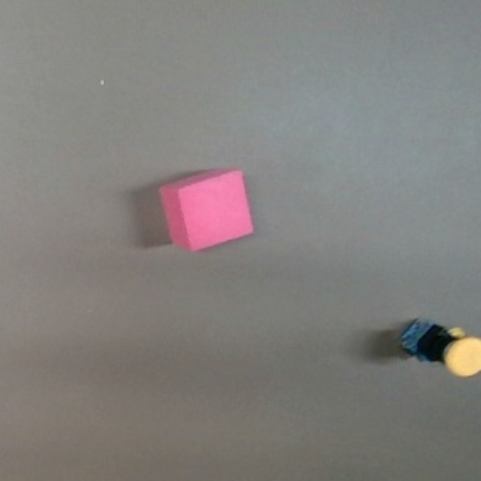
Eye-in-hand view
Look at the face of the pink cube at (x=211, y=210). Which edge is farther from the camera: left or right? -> The right edge.
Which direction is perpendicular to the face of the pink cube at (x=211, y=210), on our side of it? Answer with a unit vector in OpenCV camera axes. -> x=0.37, y=0.11, z=-0.92
